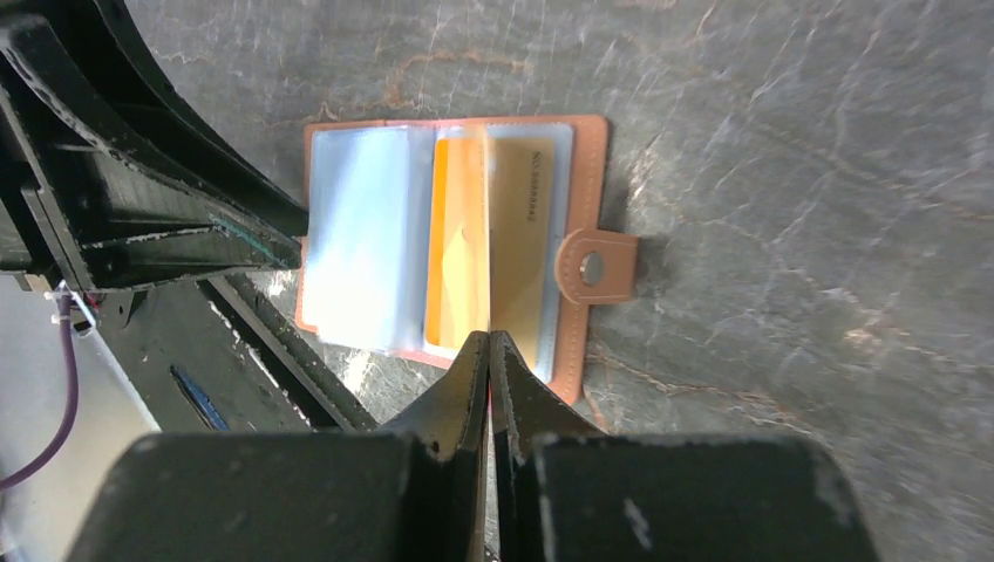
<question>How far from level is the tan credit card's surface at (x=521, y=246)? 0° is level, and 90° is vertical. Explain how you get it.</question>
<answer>Normal (right, down, forward): [-0.39, 0.06, -0.92]
Up: [-0.52, 0.06, -0.85]
Result: 8 deg</answer>
